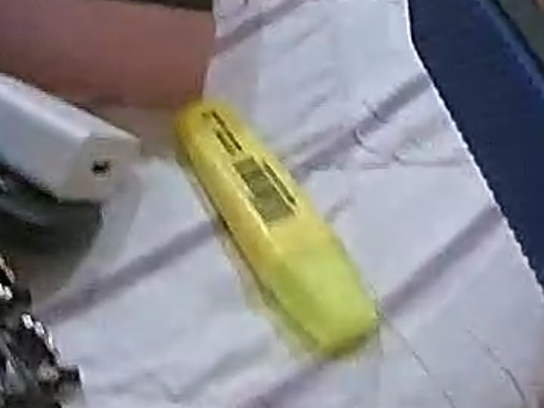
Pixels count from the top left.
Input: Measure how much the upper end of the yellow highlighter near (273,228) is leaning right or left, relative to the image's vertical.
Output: 33° left
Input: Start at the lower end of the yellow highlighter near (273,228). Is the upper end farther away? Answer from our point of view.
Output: yes
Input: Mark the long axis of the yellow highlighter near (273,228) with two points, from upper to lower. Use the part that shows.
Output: (192,101) and (354,352)
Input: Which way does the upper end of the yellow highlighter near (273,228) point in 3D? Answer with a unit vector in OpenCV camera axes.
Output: (-0.47, -0.73, 0.50)
